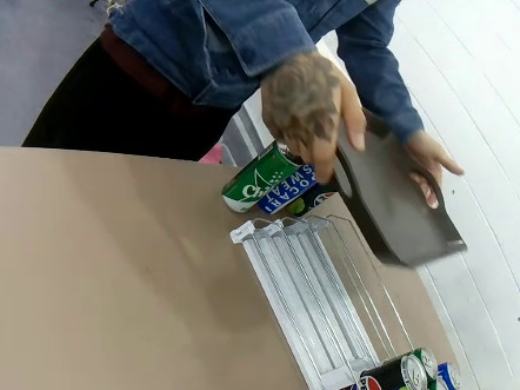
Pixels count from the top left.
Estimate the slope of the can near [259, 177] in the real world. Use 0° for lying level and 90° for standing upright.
86°
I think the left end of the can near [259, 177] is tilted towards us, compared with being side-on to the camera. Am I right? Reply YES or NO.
NO
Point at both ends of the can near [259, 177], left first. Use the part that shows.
[227, 205] and [290, 149]
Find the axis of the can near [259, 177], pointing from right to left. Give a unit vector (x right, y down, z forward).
(-0.63, 0.54, 0.56)
